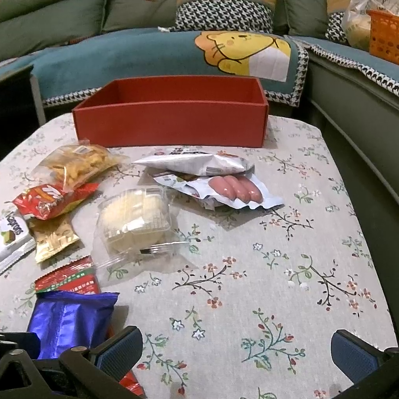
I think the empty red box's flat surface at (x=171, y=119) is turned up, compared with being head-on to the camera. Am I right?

no

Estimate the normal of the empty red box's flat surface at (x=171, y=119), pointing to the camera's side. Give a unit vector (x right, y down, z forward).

[-0.06, 0.61, -0.79]

